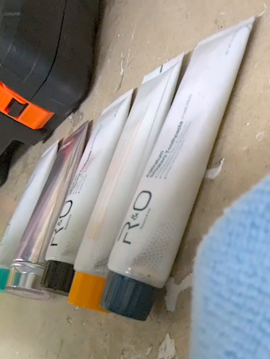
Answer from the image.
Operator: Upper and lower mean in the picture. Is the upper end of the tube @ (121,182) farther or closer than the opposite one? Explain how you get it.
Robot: Ends: upper (173,48); lower (74,304)
Axis, lower to upper (right, down, forward): (0.37, -0.85, 0.38)
Result: farther
